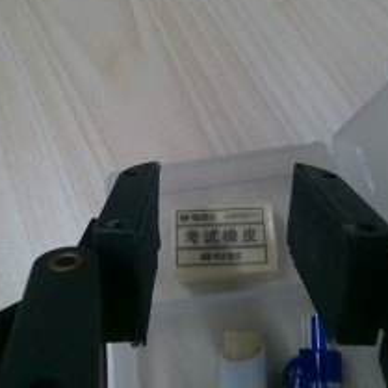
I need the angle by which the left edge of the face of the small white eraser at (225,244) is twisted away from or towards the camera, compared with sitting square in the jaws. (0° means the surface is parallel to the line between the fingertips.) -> 5 degrees away from the camera.
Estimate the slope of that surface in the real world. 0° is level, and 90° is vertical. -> 2 degrees.
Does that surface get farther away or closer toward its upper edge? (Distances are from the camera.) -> Farther away.
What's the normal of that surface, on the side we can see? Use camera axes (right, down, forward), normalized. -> x=-0.06, y=-0.32, z=-0.94
